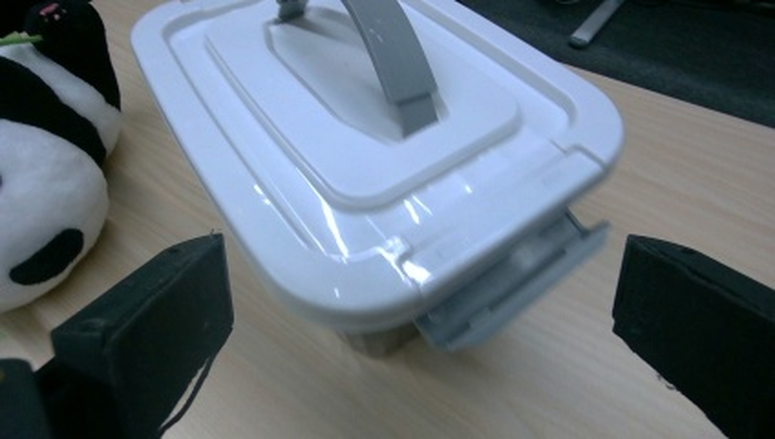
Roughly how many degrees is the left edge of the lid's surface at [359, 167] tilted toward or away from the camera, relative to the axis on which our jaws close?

0°

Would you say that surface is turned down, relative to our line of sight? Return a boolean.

false

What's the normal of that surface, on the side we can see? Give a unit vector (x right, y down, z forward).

(0.01, -0.56, -0.83)

